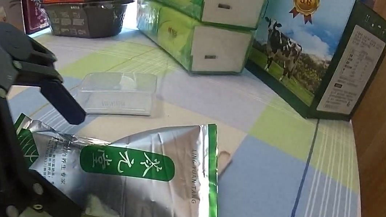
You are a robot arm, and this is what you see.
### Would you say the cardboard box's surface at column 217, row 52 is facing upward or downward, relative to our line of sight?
Downward

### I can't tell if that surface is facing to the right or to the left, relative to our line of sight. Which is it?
To the right

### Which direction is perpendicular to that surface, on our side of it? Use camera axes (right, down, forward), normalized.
[0.41, 0.53, -0.75]

